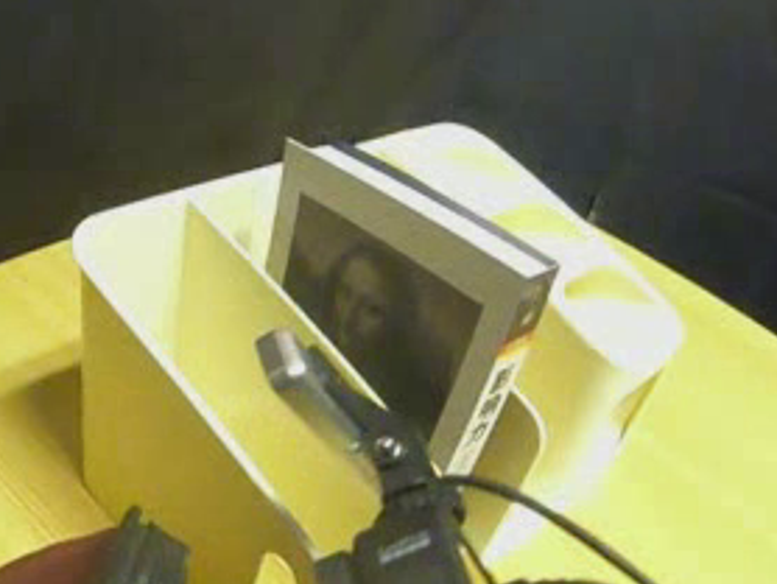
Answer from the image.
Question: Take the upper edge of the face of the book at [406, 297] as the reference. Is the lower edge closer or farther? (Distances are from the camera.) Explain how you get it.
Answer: Normal (right, down, forward): (-0.67, 0.23, -0.71)
Result: Farther

